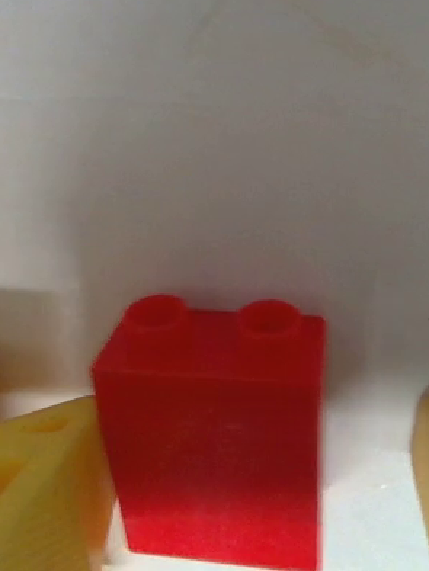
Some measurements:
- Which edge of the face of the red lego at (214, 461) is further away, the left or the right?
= left
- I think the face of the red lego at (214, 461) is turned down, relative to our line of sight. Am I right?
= yes
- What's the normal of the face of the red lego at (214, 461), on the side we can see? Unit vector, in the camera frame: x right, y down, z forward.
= [-0.18, 0.52, -0.84]
